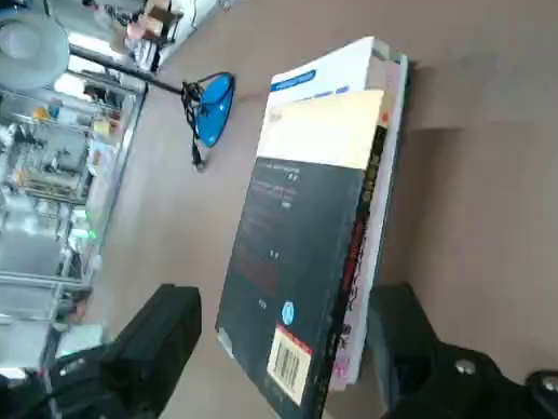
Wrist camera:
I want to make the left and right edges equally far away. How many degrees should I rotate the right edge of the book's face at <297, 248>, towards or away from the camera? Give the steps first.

Normal (right, down, forward): x=-0.87, y=-0.18, z=-0.46
Result: Turn it away from the camera by 59 degrees

